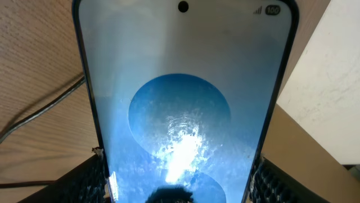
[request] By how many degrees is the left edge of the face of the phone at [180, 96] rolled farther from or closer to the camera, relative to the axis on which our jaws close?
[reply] 2° farther from the camera
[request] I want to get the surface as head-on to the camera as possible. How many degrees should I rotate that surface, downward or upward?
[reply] Turn it 17° upward
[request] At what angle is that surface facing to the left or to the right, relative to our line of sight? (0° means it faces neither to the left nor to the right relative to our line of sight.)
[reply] 2° to the left
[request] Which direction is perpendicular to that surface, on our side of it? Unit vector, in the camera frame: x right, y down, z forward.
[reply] [-0.04, 0.32, -0.95]
